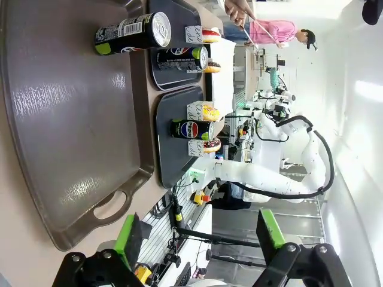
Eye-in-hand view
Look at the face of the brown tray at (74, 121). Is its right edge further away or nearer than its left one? further away
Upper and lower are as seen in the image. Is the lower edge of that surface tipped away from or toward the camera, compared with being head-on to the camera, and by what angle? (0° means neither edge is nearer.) 1° away
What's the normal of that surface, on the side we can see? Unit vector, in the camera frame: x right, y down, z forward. [0.93, 0.08, -0.37]
